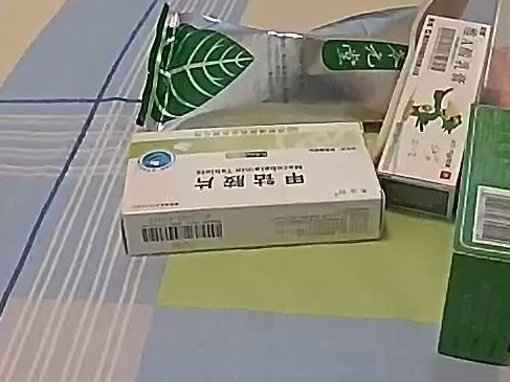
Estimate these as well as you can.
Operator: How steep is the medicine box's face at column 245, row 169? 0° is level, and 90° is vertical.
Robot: 1 deg.
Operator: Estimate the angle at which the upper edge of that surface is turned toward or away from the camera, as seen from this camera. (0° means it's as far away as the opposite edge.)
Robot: 54 deg away from the camera.
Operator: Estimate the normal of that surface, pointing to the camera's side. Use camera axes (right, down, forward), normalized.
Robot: (-0.04, -0.79, -0.61)
